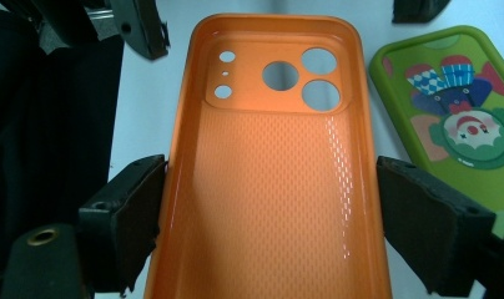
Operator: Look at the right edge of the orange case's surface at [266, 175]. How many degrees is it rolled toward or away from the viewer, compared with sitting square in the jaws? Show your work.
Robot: Normal (right, down, forward): [-0.01, -0.35, -0.94]
Line between the fingertips: [1.00, 0.01, 0.04]
Result: 3° toward the viewer
